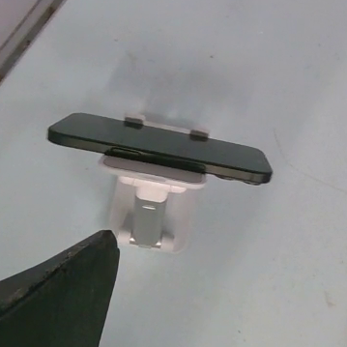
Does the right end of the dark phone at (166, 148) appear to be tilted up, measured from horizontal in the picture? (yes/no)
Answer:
no
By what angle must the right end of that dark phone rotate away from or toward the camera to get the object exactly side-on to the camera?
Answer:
turn it away from the camera by 6 degrees
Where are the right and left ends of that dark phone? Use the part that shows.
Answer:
(272, 170) and (49, 123)
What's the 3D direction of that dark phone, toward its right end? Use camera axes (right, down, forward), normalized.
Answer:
[0.98, 0.20, -0.06]
